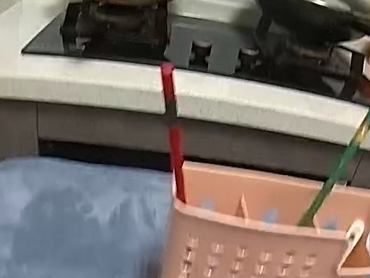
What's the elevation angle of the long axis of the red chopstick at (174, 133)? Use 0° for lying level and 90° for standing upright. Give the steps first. Ends: upper (165, 62); lower (182, 204)
Axis, lower to upper (right, down, forward): [-0.08, -0.84, -0.53]
Up: [0.16, -0.86, -0.49]
Result: 76 degrees
